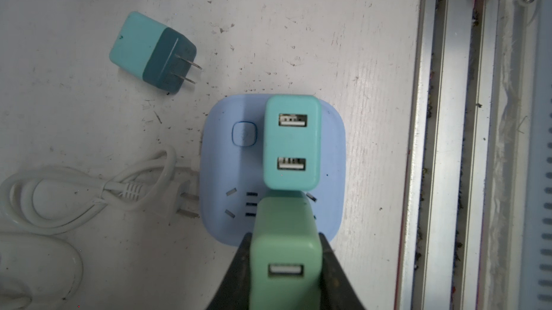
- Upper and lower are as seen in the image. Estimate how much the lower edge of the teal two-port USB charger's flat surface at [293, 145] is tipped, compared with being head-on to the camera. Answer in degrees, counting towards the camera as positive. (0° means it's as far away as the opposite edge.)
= -4
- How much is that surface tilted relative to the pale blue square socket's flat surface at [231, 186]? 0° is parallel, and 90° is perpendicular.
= 3 deg
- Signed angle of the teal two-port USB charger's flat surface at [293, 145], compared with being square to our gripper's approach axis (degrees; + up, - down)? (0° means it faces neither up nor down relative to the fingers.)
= 27
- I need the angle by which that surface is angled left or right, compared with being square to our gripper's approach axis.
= Left by 2 deg
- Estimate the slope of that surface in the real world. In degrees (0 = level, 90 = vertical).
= 1 deg
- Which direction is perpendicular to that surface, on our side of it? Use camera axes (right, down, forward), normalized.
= x=-0.05, y=0.12, z=-0.99
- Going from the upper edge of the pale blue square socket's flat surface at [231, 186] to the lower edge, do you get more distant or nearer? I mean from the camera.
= More distant
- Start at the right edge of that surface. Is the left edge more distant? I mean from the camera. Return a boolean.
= True
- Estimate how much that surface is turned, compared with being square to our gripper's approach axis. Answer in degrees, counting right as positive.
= -5
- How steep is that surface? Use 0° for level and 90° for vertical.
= 2 deg
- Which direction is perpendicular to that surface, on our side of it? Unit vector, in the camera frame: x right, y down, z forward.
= x=-0.10, y=0.11, z=-0.99
